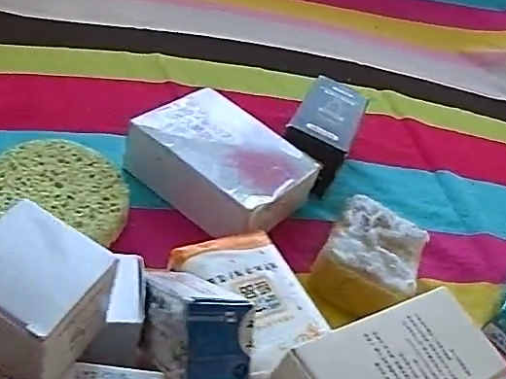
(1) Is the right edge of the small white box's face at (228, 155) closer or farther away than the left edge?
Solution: farther away
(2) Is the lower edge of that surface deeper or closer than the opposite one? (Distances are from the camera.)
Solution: closer
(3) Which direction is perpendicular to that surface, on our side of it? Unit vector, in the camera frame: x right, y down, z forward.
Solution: x=0.29, y=-0.70, z=-0.65
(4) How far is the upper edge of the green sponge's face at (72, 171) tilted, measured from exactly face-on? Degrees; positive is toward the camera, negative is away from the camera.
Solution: -49
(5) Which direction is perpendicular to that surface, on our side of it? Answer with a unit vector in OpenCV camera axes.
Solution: x=0.30, y=-0.72, z=-0.63
